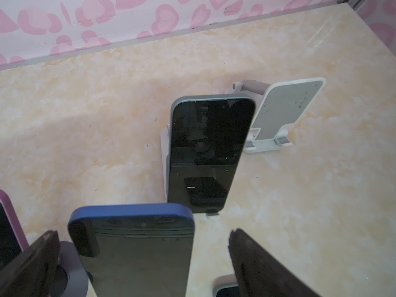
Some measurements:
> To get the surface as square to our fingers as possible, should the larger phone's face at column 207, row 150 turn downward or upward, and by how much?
Turn it 9 degrees up.
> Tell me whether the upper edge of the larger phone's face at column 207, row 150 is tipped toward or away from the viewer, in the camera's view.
Toward.
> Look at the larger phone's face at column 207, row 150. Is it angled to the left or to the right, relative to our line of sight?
Right.
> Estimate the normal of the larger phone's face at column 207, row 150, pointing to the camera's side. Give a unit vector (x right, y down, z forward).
(0.23, 0.62, -0.75)
